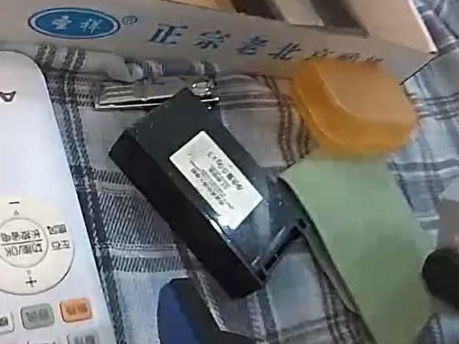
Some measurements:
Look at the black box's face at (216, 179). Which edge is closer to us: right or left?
Left

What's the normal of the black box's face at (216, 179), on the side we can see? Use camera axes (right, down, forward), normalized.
x=0.50, y=-0.44, z=-0.75

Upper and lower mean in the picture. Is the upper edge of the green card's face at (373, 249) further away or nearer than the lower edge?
Further away

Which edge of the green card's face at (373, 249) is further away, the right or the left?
Right

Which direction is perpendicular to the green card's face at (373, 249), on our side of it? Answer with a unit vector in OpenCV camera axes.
x=0.56, y=-0.36, z=-0.75

